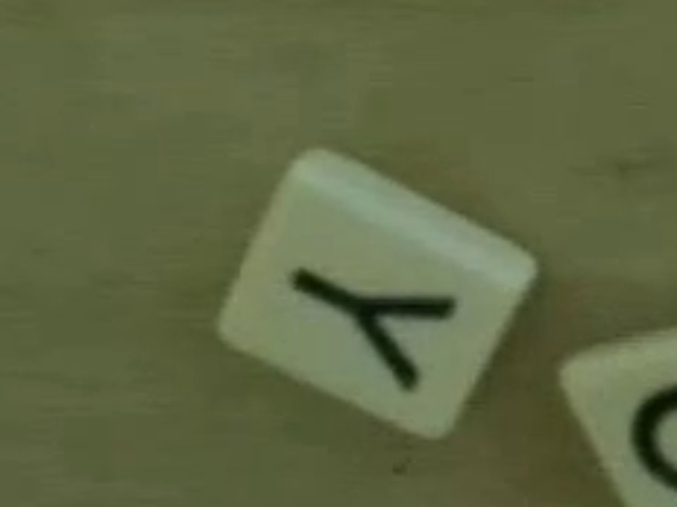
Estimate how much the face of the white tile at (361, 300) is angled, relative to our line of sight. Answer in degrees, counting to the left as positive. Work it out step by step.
Normal (right, down, forward): (-0.42, 0.45, -0.78)
Result: 28
